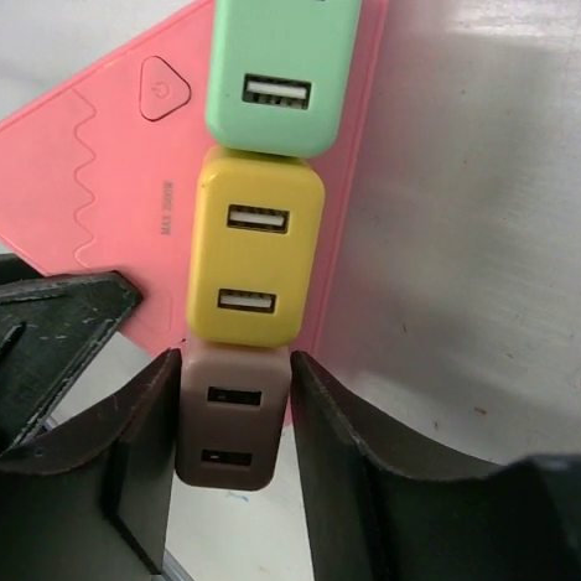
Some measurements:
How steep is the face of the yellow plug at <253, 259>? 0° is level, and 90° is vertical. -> 45°
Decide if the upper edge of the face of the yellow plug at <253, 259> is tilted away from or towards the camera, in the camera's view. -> towards
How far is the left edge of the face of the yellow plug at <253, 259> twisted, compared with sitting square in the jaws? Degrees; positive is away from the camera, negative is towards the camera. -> 0
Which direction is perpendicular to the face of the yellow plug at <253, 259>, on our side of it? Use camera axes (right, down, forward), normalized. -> x=0.09, y=0.32, z=-0.94
